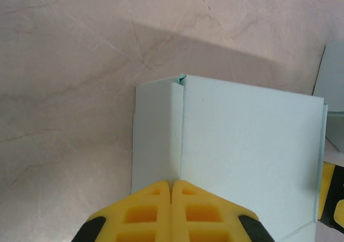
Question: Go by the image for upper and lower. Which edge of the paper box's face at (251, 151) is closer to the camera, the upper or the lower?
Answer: Upper.

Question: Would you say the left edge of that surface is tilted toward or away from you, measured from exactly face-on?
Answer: Toward.

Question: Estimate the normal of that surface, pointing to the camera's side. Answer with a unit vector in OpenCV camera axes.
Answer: [0.55, 0.10, -0.83]

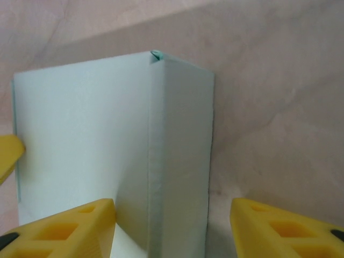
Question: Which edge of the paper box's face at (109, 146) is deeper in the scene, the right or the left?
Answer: Left.

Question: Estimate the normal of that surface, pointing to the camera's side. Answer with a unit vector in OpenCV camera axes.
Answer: [-0.60, 0.05, -0.80]

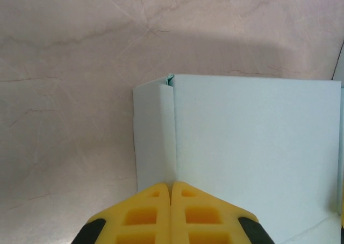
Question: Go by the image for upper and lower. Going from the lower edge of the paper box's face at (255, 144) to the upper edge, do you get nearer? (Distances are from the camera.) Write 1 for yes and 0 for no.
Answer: 1

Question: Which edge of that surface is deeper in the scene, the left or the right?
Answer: Right.

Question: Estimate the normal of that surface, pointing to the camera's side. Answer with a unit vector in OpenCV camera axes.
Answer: [0.43, 0.07, -0.90]

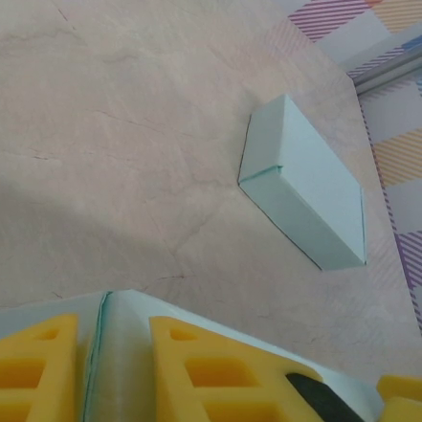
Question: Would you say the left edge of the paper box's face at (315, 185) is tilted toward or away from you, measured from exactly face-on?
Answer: Toward.

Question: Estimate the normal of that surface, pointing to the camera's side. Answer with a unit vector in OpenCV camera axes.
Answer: [0.77, -0.26, -0.59]

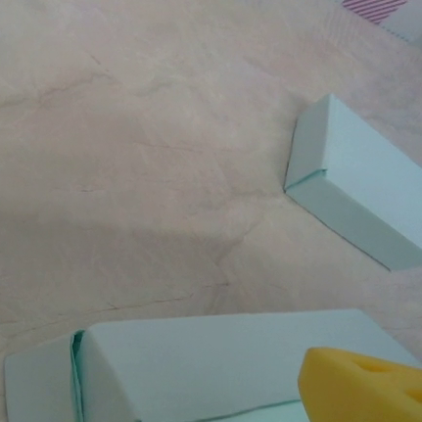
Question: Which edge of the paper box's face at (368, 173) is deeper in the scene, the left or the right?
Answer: Right.

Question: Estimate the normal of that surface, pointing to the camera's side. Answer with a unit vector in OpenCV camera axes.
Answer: [0.61, -0.34, -0.71]

